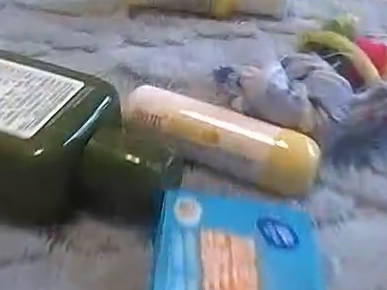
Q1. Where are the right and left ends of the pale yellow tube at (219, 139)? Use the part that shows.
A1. (315, 180) and (121, 103)

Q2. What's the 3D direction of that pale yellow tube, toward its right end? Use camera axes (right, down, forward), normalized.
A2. x=0.90, y=0.36, z=-0.26

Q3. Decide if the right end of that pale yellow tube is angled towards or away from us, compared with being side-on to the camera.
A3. Towards us.

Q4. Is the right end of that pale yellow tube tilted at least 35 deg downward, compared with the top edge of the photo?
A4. No.

